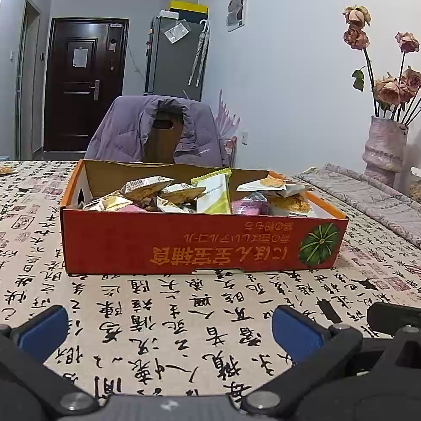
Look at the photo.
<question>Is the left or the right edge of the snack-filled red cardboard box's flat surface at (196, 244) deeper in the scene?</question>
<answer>Right.</answer>
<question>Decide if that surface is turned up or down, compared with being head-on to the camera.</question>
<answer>Down.</answer>
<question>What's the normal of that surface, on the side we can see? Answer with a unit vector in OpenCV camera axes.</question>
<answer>x=0.28, y=0.41, z=-0.87</answer>
